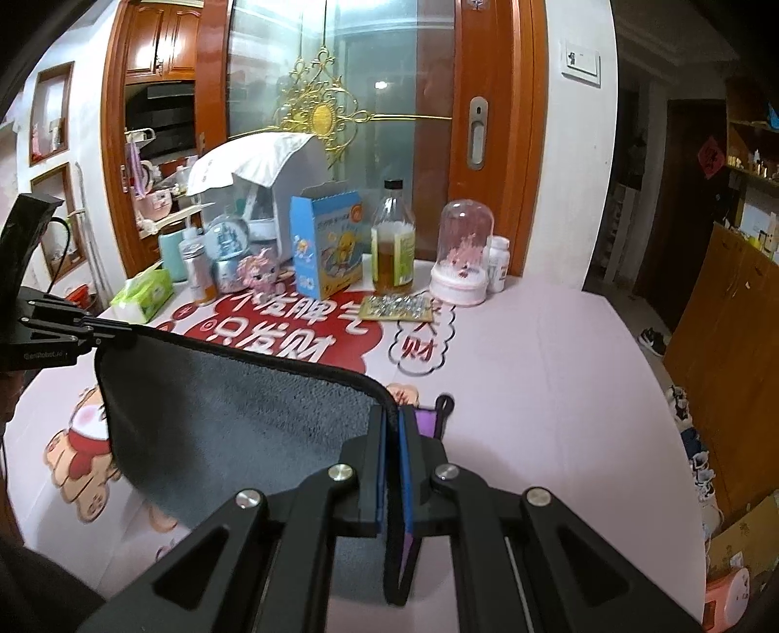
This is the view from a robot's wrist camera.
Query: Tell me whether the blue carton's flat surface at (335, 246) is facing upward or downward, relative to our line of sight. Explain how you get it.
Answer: Normal (right, down, forward): [0.83, 0.31, -0.46]
Result: downward
